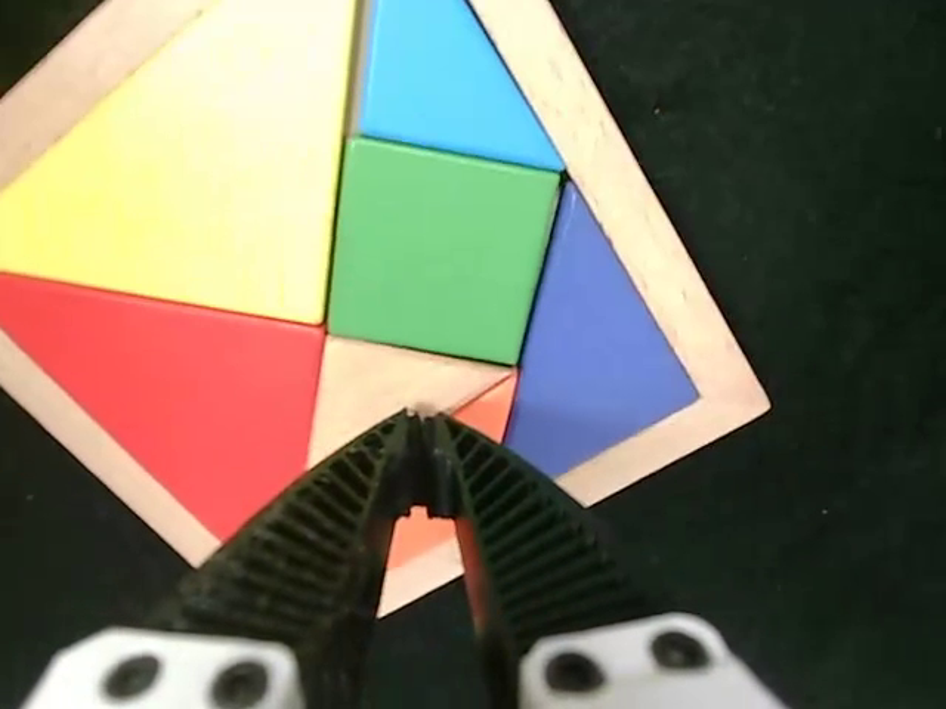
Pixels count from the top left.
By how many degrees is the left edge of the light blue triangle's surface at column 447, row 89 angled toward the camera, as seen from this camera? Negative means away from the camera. -3
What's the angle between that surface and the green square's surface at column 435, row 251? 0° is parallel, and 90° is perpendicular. 2°
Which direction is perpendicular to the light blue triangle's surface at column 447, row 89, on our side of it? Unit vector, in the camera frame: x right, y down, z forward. [-0.01, 0.36, -0.93]
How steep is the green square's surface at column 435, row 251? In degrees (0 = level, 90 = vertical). 4°
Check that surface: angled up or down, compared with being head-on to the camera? Down
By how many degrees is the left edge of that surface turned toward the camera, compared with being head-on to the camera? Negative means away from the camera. -4
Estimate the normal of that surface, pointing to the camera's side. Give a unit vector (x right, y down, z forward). [-0.02, 0.39, -0.92]
